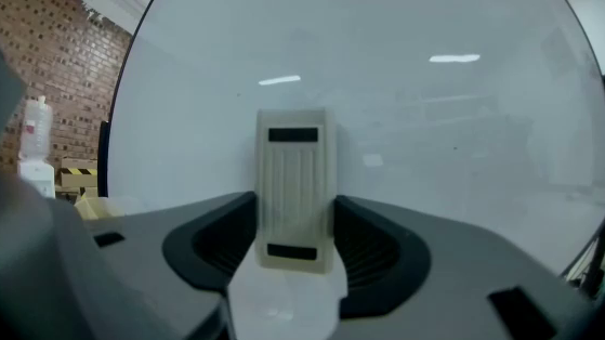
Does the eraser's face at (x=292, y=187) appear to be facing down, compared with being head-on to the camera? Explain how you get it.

Normal (right, down, forward): x=-0.07, y=0.17, z=-0.98
Result: Yes

